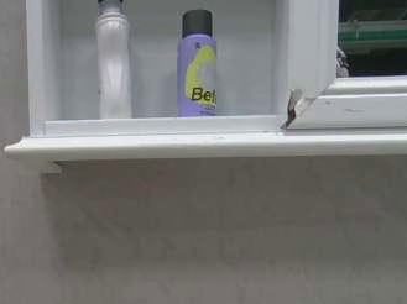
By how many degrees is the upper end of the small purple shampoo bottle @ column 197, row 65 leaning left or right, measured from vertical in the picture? 0 deg
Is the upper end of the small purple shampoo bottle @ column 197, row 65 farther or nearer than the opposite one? Farther
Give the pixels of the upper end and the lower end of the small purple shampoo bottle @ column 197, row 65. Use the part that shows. column 197, row 10 and column 197, row 116
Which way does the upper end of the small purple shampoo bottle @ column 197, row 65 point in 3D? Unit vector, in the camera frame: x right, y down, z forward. x=-0.01, y=-0.95, z=0.32
